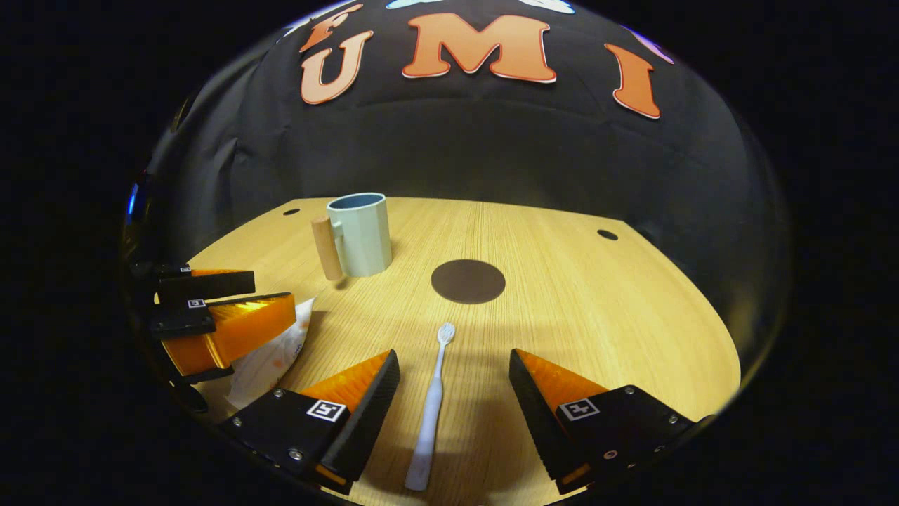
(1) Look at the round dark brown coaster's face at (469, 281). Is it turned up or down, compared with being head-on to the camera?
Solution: up
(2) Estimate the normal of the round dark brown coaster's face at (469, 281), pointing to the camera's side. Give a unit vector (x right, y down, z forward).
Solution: x=0.01, y=-0.86, z=-0.51
